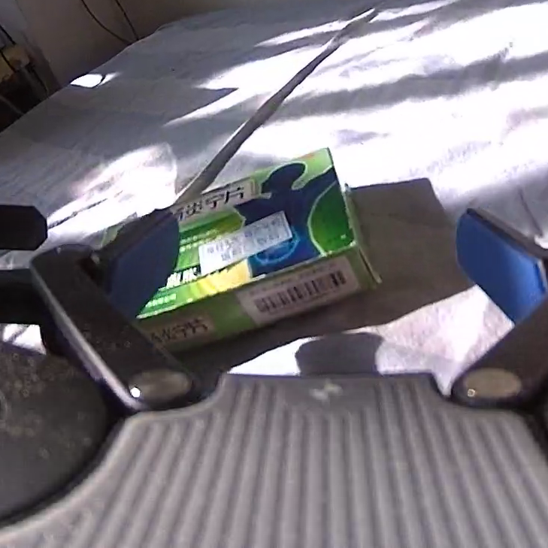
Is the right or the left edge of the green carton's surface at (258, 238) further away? left
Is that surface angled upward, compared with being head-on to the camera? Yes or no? yes
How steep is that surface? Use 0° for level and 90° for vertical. 3 degrees
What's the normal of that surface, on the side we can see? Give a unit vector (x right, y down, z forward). (-0.38, -0.65, -0.66)
